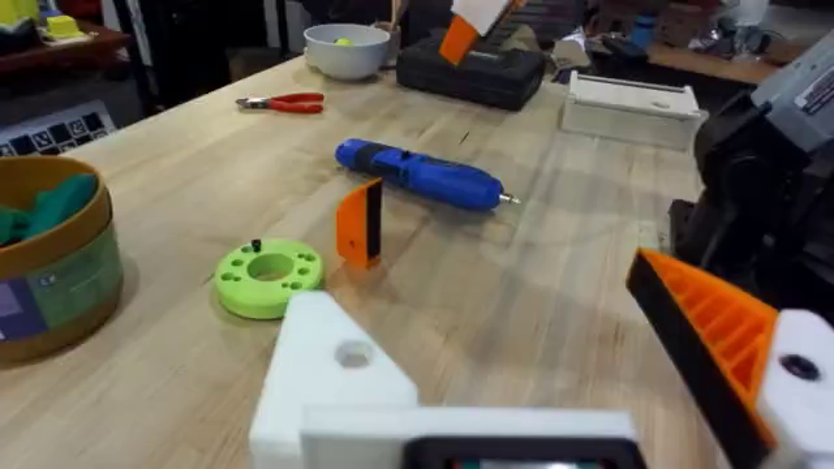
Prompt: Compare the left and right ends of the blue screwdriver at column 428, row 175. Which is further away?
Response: The left end

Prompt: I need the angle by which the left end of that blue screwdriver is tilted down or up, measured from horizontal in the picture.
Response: Up by 17 deg

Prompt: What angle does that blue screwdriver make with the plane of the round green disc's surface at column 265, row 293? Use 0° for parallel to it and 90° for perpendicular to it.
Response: 1 deg

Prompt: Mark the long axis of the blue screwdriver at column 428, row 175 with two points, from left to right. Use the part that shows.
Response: column 337, row 147 and column 518, row 204

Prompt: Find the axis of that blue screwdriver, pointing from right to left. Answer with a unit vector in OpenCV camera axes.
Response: [-0.87, -0.32, 0.38]

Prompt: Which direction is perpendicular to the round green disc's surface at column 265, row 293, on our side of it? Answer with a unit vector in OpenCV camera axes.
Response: [0.06, -0.81, -0.58]

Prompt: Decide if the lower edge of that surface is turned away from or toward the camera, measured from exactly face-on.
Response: Toward the camera

